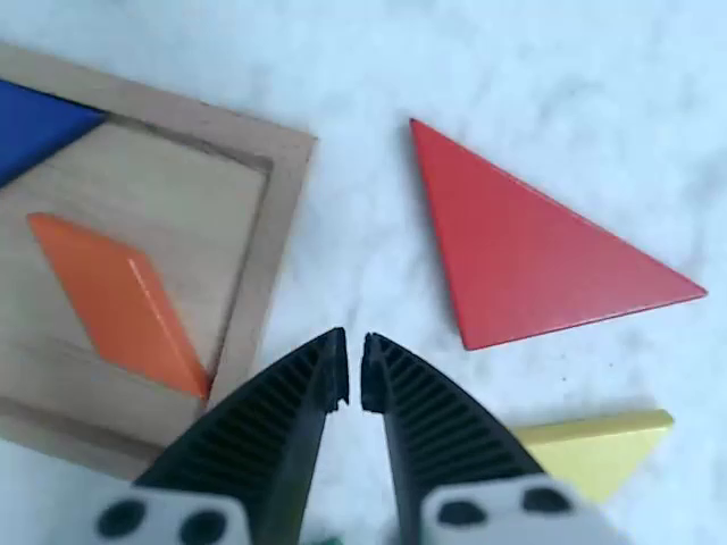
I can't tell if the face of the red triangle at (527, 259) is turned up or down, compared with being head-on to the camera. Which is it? down
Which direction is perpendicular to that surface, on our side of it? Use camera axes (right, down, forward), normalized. x=-0.09, y=0.18, z=-0.98
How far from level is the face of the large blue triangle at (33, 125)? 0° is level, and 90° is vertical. 0 degrees
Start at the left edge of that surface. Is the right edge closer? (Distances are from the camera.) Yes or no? yes
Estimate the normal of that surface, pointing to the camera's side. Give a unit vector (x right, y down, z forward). x=-0.10, y=0.20, z=-0.98
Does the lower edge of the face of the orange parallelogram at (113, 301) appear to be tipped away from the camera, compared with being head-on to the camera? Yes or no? yes
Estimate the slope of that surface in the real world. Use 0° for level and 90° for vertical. 6 degrees
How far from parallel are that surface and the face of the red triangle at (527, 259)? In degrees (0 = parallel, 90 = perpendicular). 7 degrees
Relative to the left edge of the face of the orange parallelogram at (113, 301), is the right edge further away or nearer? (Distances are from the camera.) nearer
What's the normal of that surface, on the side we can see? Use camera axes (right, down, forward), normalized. x=-0.19, y=0.23, z=-0.95
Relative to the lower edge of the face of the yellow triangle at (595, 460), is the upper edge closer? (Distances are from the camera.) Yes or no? yes
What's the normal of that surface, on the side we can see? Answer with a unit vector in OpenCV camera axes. x=-0.07, y=0.24, z=-0.97
